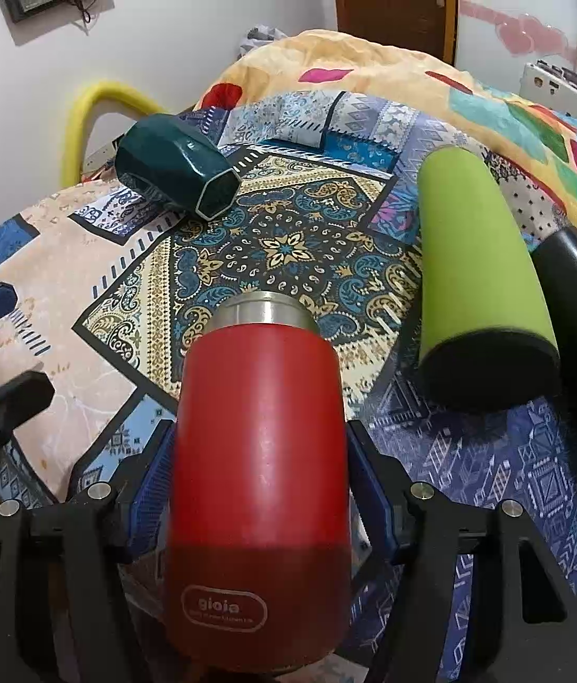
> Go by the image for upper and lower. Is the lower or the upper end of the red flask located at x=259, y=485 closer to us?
Lower
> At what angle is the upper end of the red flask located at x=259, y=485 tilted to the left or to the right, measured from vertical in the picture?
0°
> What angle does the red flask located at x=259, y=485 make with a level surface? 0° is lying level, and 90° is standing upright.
0°
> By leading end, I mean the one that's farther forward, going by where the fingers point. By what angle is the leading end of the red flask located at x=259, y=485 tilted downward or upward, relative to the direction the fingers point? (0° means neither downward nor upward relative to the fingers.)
44° up
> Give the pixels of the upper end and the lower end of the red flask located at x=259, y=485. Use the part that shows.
x=259, y=292 and x=259, y=671
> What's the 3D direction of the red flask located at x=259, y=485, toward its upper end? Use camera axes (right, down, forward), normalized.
(-0.05, -0.84, 0.53)
